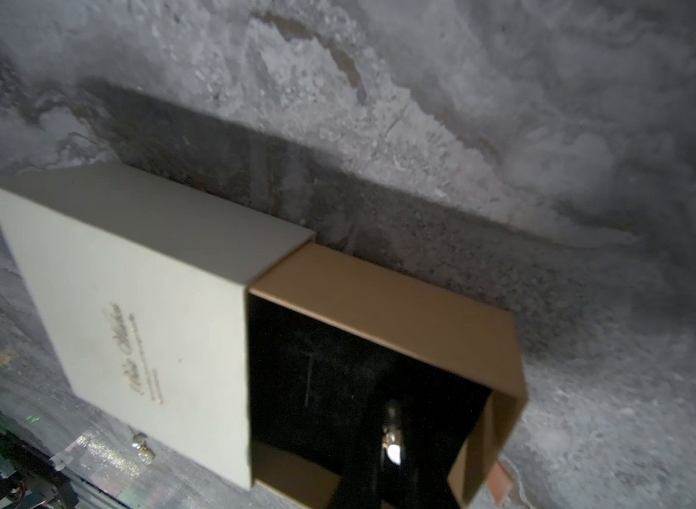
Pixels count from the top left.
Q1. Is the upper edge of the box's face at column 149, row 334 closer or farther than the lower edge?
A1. closer

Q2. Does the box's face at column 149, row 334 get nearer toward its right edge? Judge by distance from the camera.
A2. yes

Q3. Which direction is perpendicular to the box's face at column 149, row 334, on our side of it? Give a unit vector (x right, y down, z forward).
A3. x=-0.41, y=0.40, z=-0.82

